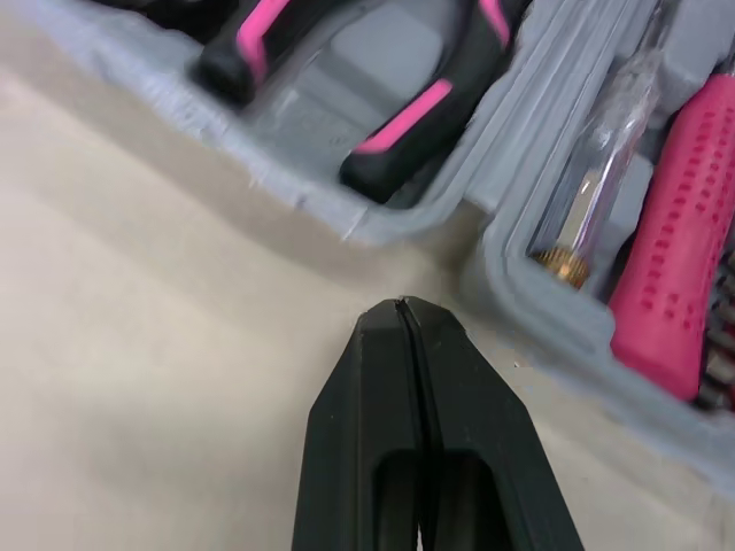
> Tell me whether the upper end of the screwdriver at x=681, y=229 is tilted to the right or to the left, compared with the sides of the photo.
Right.
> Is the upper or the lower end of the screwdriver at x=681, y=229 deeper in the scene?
The upper end.
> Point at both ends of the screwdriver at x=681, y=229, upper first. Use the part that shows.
x=724, y=45 and x=645, y=389
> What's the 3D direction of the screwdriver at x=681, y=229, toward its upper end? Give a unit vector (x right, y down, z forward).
x=0.45, y=-0.80, z=0.39
